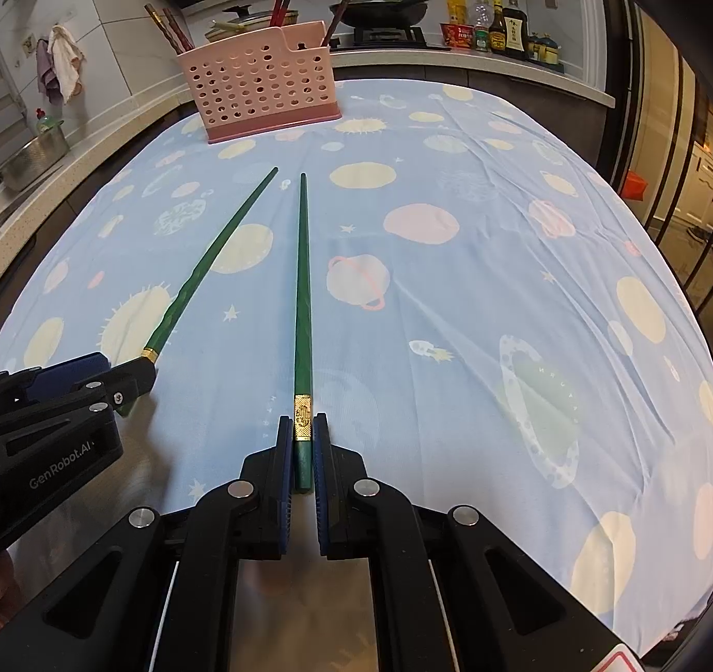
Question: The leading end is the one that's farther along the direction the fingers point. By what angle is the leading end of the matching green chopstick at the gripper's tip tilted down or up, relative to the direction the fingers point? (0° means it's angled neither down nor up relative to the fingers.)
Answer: 41 deg up.

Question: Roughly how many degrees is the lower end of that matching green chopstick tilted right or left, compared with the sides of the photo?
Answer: 0 deg.

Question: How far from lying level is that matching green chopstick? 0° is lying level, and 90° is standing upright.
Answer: 1 deg.

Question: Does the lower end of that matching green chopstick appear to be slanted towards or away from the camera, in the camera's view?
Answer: Towards.

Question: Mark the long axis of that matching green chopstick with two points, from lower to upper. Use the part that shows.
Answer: [303, 492] and [303, 173]

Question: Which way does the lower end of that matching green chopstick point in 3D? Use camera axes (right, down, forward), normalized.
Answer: (0.09, 0.81, -0.59)

